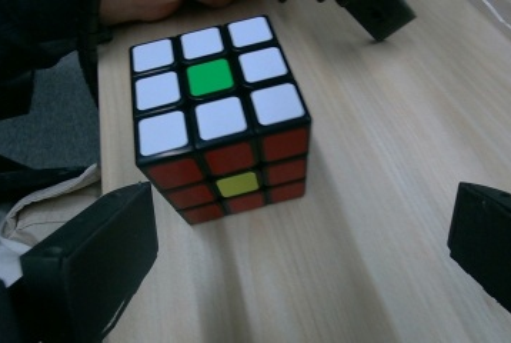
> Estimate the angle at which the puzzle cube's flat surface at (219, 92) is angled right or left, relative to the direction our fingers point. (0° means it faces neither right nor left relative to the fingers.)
6 degrees left.
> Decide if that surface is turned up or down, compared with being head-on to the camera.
Up.
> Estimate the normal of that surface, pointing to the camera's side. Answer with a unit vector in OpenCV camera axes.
[-0.13, -0.45, -0.88]
